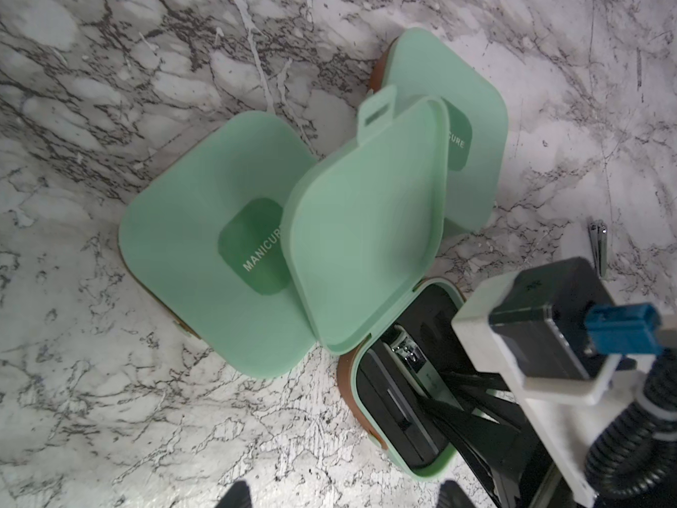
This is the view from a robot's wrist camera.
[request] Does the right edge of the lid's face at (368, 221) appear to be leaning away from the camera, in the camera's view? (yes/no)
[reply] yes
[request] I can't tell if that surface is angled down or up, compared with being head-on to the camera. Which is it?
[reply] down
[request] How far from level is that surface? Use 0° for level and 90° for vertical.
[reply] 34 deg
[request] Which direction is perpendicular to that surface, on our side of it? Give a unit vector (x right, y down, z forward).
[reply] [0.59, 0.40, -0.70]
